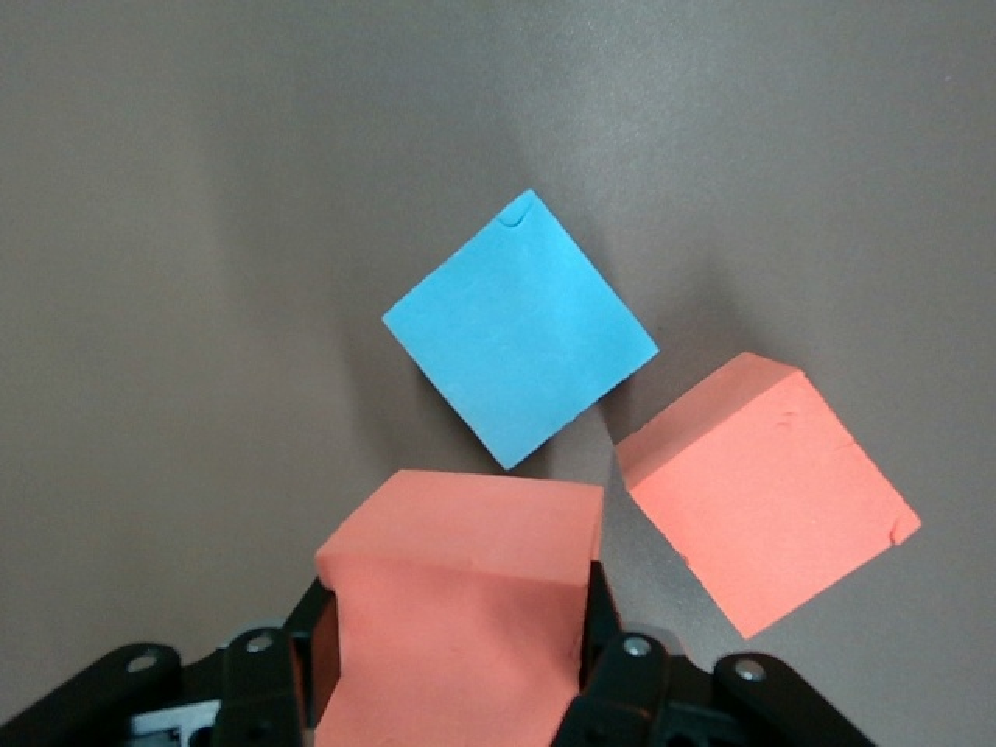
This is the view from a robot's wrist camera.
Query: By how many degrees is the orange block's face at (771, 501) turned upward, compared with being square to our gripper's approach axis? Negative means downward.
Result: -2
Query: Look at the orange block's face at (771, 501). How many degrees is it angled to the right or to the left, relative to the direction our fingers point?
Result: left by 6°
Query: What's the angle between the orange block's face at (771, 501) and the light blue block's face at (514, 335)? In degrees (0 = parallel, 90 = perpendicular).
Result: 1°
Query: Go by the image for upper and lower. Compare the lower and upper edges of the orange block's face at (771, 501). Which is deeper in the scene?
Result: lower
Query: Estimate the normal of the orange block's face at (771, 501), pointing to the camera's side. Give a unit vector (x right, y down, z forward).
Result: (-0.12, 0.10, -0.99)
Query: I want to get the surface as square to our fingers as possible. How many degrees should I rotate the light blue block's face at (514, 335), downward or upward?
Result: turn it up by 2°
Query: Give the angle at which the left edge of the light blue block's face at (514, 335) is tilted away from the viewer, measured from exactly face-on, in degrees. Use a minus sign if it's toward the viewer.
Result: 5
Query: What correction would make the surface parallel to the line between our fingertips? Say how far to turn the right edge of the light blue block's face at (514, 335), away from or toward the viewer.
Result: turn it away from the viewer by 6°
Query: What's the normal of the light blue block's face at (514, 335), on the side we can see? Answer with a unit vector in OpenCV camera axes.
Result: (-0.11, 0.11, -0.99)
